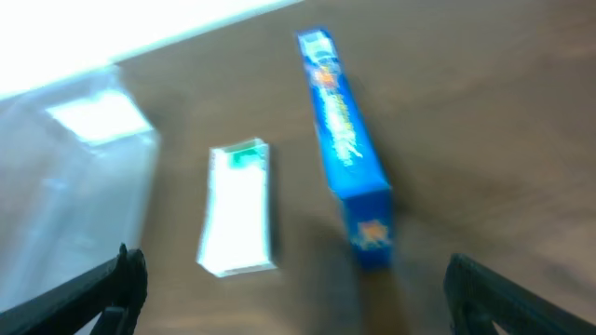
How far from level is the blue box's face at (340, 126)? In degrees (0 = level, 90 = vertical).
1°

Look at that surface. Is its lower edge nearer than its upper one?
yes

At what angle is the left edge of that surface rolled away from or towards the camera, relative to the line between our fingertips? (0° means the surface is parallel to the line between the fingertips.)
away by 15°

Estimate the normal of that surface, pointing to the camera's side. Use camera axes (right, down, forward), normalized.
(-0.26, -0.61, -0.75)

